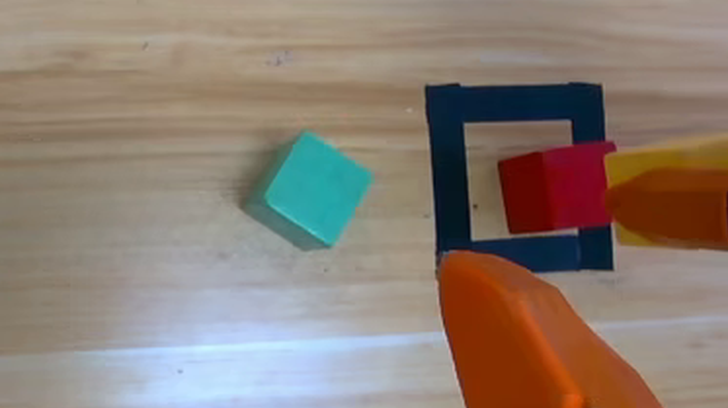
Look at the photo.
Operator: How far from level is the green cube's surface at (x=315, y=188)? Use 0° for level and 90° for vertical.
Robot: 1°.
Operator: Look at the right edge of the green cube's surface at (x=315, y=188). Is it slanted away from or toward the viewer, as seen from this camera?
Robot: Away.
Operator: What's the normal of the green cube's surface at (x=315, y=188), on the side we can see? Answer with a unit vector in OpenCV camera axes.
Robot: (0.35, -0.11, -0.93)
